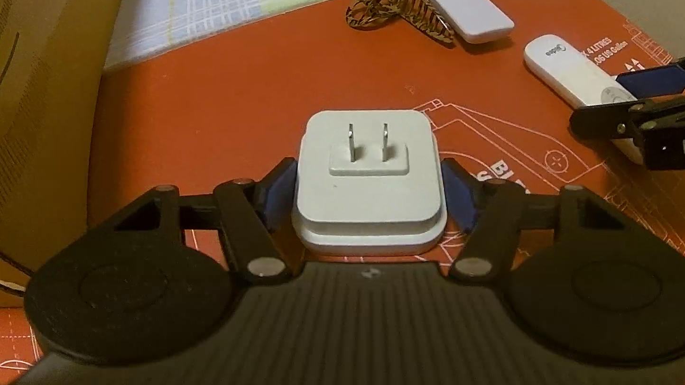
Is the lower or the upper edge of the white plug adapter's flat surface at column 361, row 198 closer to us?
Lower
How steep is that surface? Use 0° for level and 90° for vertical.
1 deg
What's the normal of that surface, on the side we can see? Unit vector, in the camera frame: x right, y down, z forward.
(-0.07, -0.45, -0.89)
